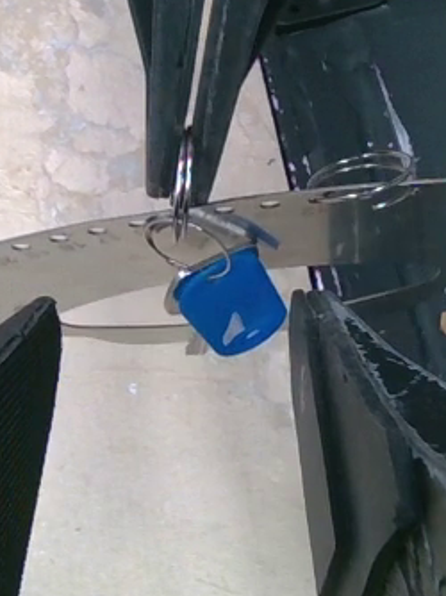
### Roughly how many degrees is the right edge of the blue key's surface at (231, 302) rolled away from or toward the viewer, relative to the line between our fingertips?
6 deg toward

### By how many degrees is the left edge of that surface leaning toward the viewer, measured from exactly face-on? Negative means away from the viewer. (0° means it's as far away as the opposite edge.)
-5

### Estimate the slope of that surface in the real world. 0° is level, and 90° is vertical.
19 deg

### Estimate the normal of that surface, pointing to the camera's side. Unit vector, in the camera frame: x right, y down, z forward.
[-0.09, 0.01, -1.00]

